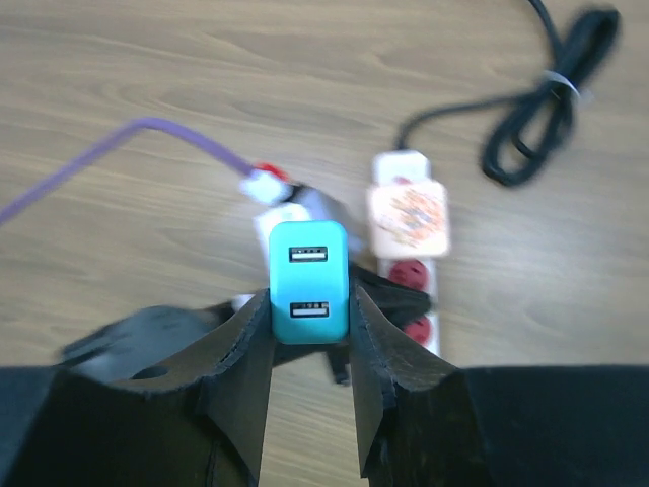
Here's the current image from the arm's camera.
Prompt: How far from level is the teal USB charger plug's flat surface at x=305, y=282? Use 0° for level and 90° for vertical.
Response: 6 degrees

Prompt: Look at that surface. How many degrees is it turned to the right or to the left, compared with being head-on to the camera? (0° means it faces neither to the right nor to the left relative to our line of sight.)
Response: 7 degrees to the left

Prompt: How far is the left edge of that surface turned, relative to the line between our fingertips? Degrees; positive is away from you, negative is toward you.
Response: 3

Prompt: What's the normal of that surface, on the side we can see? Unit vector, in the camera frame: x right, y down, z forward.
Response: x=-0.07, y=-0.04, z=-1.00

